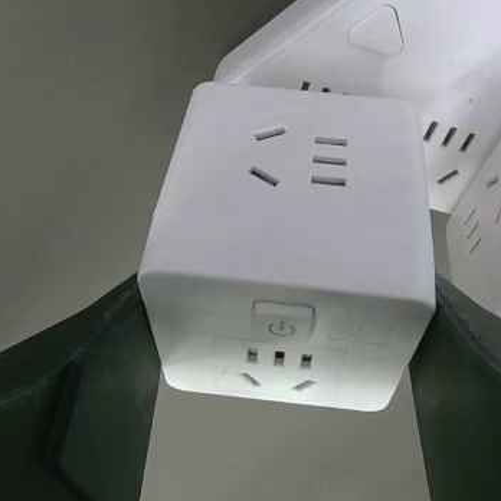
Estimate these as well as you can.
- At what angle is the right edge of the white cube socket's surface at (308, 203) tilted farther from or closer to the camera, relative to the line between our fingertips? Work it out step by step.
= Normal (right, down, forward): (-0.01, -0.60, -0.80)
Line between the fingertips: (1.00, 0.00, -0.08)
Result: farther from the camera by 3 deg
